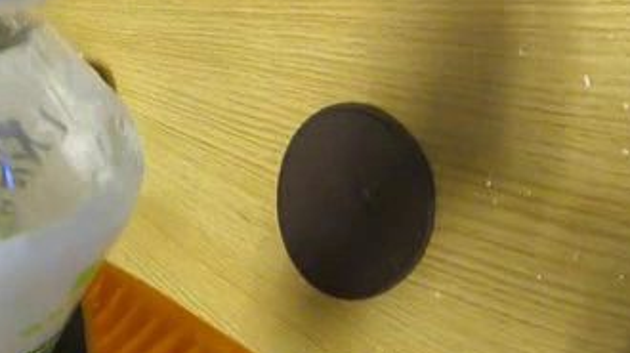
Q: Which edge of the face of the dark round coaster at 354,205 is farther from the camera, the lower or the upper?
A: The lower edge
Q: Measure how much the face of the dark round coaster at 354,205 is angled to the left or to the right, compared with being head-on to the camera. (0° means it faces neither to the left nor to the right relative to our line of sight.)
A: 44 deg to the left
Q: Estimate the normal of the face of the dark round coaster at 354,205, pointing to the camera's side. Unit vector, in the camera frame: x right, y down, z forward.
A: x=-0.73, y=0.11, z=-0.67
